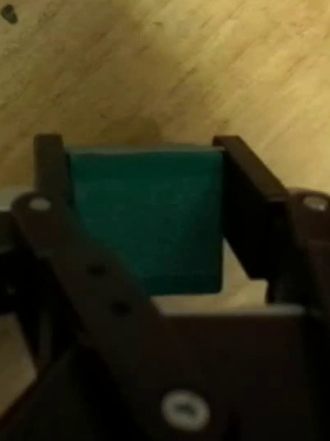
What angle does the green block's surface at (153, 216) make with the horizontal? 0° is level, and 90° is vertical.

8 degrees

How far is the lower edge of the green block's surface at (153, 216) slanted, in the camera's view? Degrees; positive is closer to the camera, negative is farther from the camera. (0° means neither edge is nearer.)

-6

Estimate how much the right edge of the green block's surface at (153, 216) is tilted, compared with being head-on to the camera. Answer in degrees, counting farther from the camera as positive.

11

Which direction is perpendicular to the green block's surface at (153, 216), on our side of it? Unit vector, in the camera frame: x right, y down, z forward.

[0.20, 0.11, -0.97]

